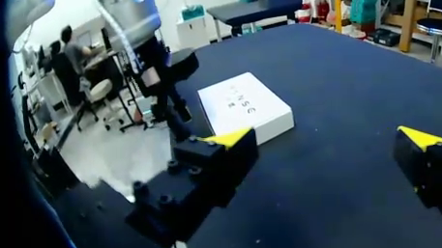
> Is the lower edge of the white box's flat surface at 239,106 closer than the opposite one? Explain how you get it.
Normal (right, down, forward): (-0.30, -0.74, -0.60)
Result: yes
